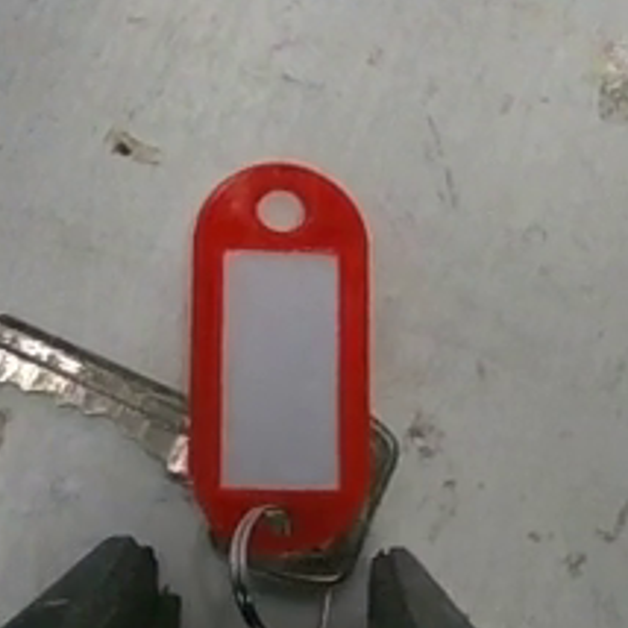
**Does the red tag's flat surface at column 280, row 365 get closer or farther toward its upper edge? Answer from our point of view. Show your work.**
Normal (right, down, forward): (0.13, -0.26, -0.96)
Result: farther

